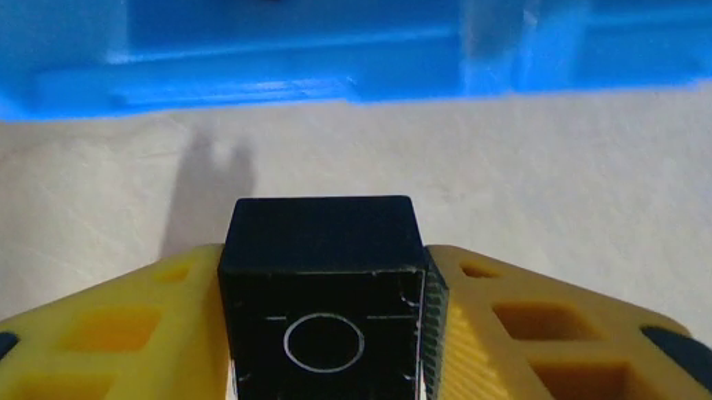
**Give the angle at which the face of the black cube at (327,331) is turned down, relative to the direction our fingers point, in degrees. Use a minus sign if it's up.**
-7

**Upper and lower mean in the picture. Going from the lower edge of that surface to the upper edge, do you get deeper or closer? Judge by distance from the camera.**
closer

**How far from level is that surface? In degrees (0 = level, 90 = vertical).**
21°

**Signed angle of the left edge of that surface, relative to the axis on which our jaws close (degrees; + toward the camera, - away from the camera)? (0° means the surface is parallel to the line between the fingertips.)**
0

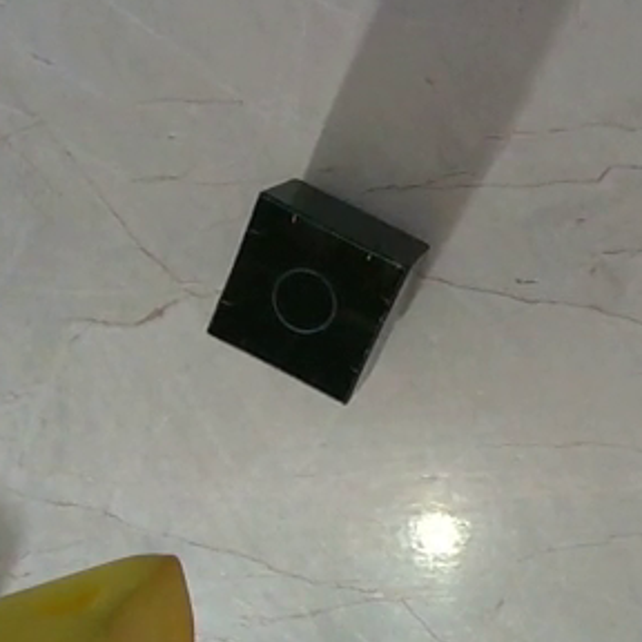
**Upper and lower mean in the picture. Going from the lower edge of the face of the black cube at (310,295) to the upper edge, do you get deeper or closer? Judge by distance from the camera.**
closer

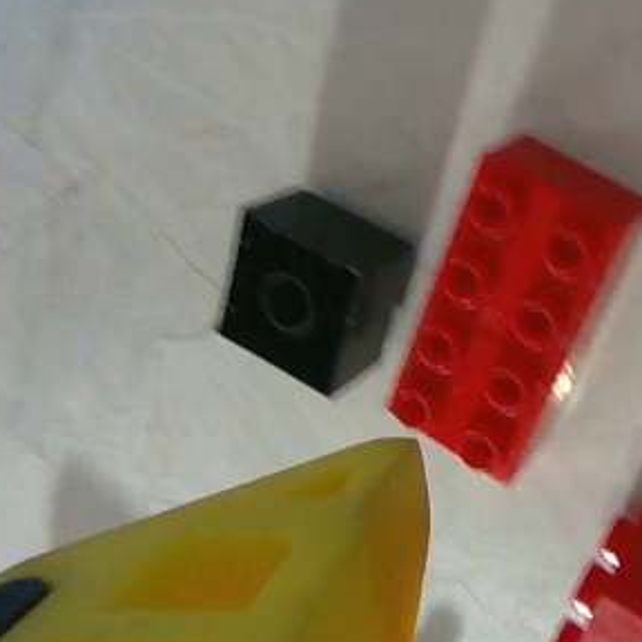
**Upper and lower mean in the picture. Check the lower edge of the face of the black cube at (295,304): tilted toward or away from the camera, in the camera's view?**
away from the camera

